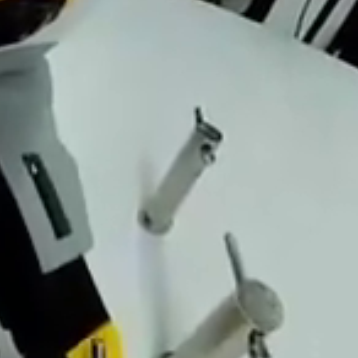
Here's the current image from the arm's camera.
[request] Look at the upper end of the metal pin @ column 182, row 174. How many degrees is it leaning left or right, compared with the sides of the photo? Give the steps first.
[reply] Ends: upper column 217, row 119; lower column 148, row 229
Result: 32 deg right
